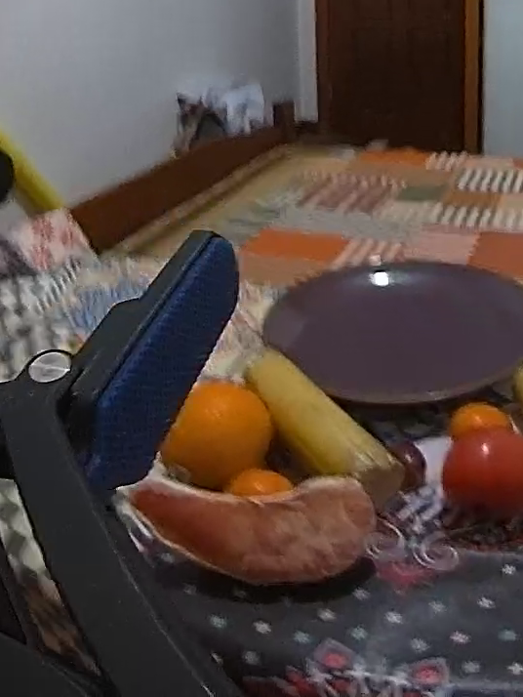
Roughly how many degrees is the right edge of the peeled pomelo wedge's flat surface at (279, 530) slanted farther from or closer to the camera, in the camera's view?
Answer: Closer by 4 degrees
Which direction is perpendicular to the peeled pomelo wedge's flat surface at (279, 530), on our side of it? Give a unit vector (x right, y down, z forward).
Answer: x=-0.08, y=-0.19, z=-0.98
